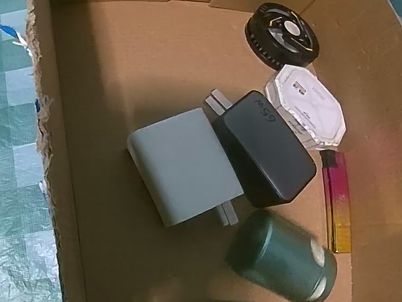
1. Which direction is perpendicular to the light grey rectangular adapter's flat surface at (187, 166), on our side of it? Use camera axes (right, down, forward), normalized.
(0.33, -0.28, -0.90)
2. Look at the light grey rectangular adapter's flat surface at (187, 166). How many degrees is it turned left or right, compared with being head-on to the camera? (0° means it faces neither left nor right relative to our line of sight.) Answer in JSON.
{"direction": "right", "degrees": 18}
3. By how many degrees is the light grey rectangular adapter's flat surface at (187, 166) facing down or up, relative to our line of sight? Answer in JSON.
{"direction": "up", "degrees": 14}
